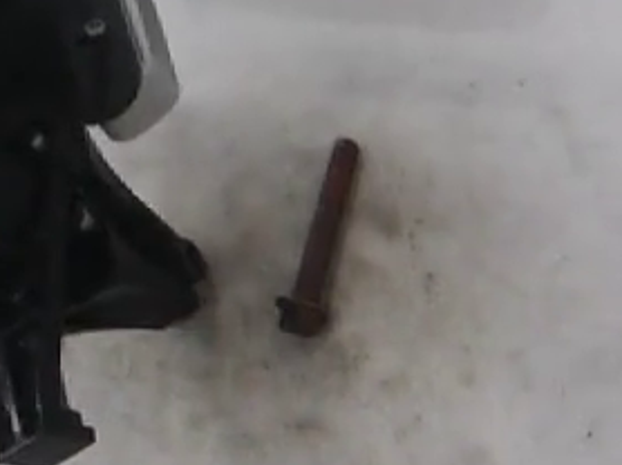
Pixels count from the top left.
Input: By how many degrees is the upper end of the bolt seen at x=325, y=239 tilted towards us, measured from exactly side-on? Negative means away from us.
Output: -20
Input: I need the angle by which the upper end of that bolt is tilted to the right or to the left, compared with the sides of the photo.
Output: To the right by 15 degrees.
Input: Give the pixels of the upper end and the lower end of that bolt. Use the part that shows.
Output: x=350, y=140 and x=299, y=336
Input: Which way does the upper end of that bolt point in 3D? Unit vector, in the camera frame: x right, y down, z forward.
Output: (0.24, -0.91, 0.34)
